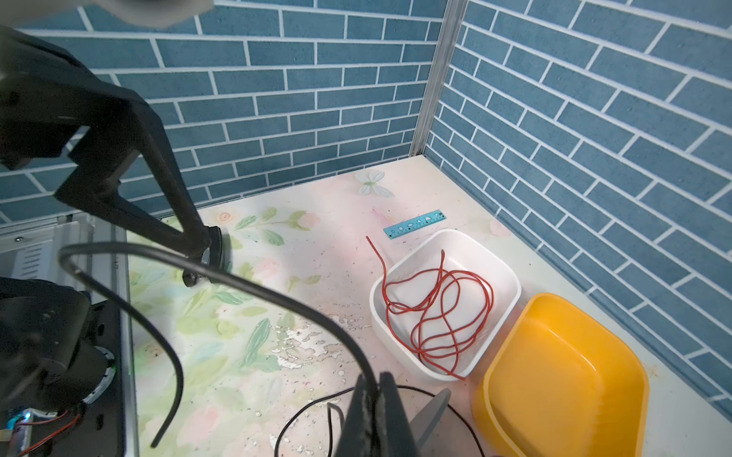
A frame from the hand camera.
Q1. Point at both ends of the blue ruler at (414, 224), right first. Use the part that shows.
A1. (444, 213) and (385, 235)

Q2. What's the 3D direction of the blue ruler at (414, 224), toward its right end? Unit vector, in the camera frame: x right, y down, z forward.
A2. (0.86, -0.27, 0.44)

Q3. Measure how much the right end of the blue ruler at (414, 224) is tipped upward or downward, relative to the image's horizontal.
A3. upward by 20°

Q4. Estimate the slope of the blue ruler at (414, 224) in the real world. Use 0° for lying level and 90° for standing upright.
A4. 0°

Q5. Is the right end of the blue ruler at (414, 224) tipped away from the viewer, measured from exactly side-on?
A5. yes

